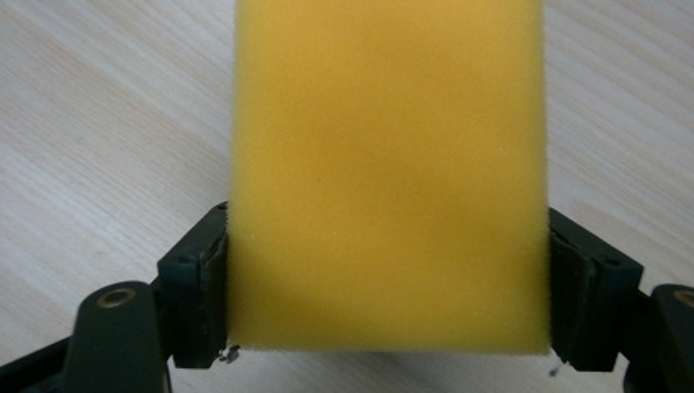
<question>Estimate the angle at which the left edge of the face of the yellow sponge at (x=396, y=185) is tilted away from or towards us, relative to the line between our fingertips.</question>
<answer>1° away</answer>
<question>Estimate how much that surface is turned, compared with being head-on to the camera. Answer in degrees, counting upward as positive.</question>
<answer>3</answer>
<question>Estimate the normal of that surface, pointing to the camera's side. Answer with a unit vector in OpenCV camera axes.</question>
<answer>[-0.01, -0.03, -1.00]</answer>
